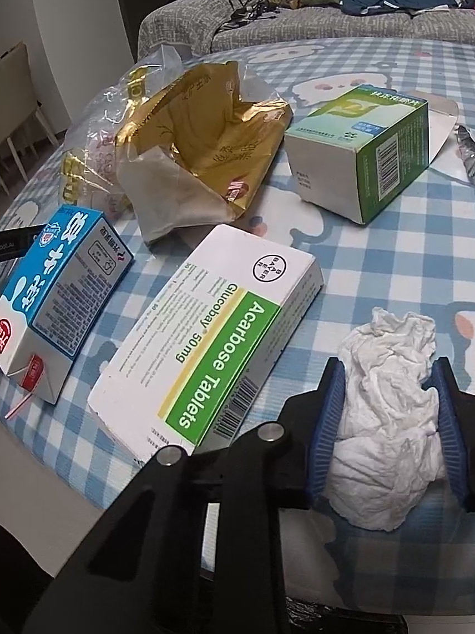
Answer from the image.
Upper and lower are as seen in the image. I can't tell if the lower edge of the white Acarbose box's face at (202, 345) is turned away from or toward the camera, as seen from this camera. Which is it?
toward the camera

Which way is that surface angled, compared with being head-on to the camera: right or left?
left

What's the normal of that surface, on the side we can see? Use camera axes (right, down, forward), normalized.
x=-0.34, y=-0.49, z=-0.80

